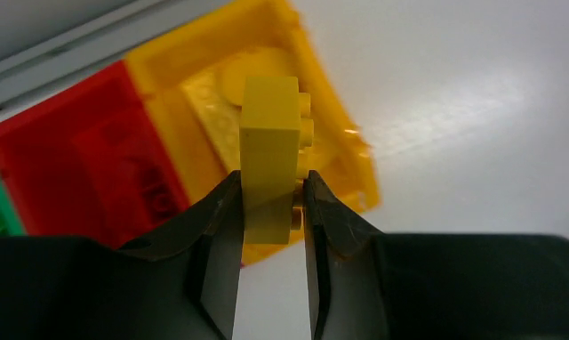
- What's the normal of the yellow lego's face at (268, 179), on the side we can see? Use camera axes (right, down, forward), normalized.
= x=0.03, y=0.71, z=-0.71
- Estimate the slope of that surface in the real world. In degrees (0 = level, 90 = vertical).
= 40°
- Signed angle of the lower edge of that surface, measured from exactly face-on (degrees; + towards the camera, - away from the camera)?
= -47
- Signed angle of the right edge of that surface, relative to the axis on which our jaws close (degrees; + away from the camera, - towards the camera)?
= 2
